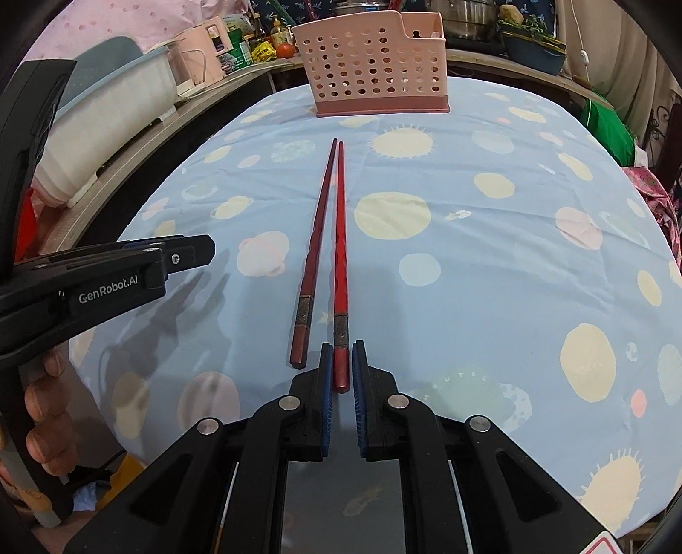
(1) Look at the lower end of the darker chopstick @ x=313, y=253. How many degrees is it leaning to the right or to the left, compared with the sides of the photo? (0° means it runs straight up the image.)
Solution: 10 deg left.
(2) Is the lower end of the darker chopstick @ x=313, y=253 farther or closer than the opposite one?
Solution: Closer.
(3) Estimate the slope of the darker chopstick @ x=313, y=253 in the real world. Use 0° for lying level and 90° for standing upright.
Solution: 1 deg.
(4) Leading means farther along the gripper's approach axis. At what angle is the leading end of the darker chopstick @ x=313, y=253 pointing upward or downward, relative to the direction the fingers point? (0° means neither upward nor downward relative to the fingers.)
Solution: 41 deg up.
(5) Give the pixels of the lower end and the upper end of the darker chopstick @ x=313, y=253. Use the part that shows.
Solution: x=296, y=369 and x=335, y=138
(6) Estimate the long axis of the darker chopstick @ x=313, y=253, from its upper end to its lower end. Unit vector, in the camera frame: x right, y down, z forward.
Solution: x=-0.06, y=0.81, z=-0.58
